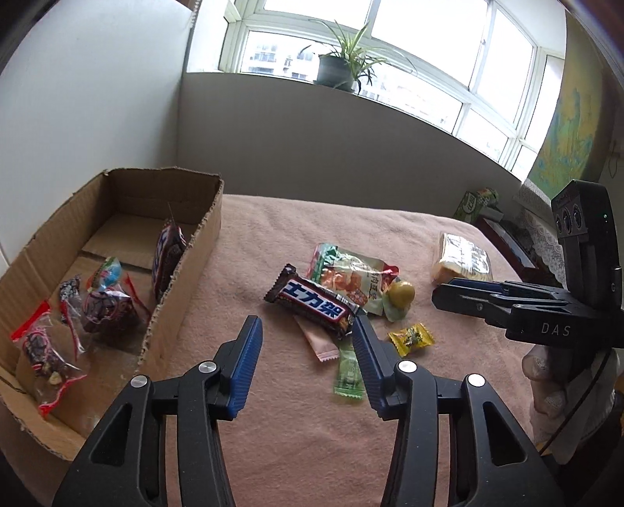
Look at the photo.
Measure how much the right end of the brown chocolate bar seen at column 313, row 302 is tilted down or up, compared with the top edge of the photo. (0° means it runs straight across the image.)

30° down

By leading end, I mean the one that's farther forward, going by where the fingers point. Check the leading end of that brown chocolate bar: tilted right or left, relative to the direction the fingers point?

left

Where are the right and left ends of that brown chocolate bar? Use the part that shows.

column 353, row 324 and column 274, row 279

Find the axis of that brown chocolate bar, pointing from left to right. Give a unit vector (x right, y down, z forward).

x=0.87, y=0.48, z=-0.12

